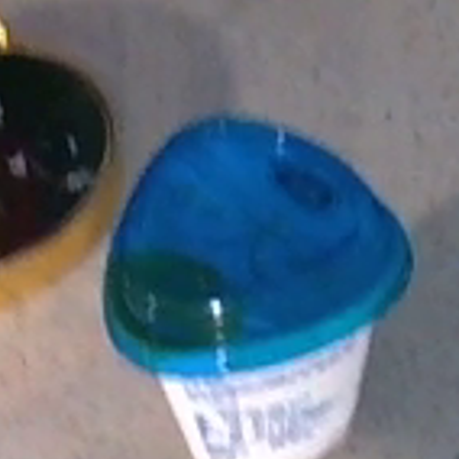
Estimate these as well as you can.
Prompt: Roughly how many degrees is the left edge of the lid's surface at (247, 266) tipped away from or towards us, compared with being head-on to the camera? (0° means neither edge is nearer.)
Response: 5 deg away

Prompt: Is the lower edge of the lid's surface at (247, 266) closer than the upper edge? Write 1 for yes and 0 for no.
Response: 1

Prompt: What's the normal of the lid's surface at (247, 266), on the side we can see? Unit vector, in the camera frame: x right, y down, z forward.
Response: x=-0.08, y=-0.63, z=-0.77

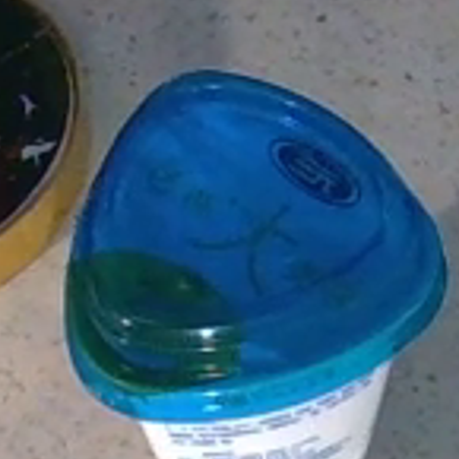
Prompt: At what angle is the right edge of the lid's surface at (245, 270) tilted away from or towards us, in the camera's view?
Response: 4 deg towards

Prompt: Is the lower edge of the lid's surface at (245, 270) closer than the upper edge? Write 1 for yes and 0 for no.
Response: 1

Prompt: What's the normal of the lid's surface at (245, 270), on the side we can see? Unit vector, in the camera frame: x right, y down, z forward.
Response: x=-0.06, y=-0.60, z=-0.80

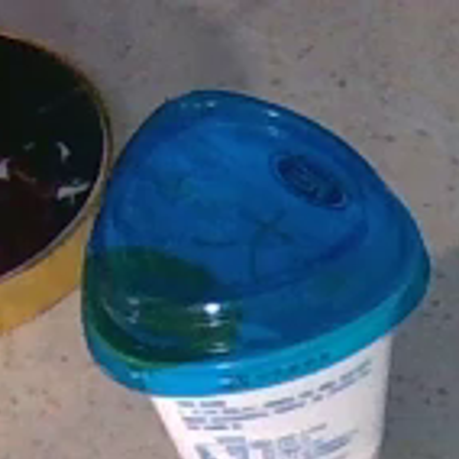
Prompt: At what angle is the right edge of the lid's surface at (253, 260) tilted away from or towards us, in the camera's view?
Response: 8 deg towards

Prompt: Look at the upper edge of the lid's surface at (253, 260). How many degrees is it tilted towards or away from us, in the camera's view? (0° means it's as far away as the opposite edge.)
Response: 41 deg away

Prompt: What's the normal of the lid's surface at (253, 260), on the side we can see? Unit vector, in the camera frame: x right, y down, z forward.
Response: x=-0.12, y=-0.67, z=-0.74

